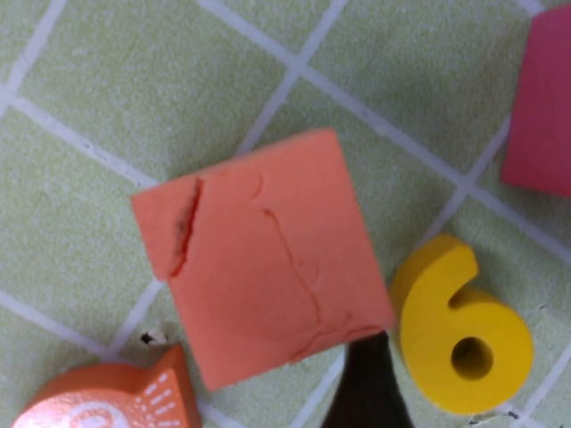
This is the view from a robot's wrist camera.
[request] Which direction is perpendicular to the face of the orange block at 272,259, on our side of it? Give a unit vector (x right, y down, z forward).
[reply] [0.08, 0.07, -0.99]
